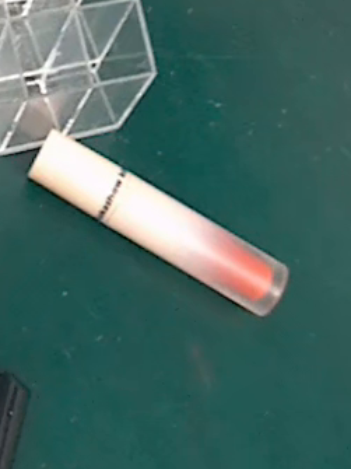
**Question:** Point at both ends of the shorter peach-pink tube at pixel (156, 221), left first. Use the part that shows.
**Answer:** (41, 149) and (280, 298)

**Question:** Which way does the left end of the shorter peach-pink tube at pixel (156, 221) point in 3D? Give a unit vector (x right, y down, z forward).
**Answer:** (-0.85, -0.50, -0.16)

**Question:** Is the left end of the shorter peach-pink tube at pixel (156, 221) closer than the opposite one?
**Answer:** yes

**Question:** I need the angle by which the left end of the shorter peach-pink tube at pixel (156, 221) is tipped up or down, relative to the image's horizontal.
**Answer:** 32° up

